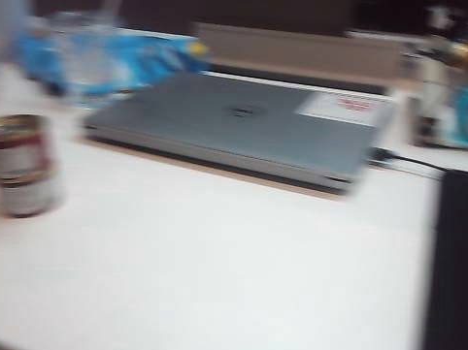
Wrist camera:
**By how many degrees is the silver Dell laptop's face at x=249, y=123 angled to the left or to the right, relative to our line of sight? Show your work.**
Normal (right, down, forward): [0.00, -0.88, -0.48]
Result: to the right by 3 degrees

